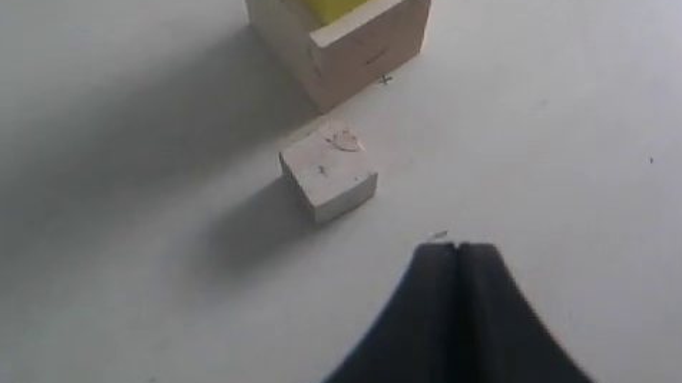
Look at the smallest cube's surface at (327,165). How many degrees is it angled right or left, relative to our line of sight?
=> 1° left
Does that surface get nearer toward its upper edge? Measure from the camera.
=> no
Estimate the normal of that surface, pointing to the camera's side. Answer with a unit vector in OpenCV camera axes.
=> (0.00, -0.31, -0.95)
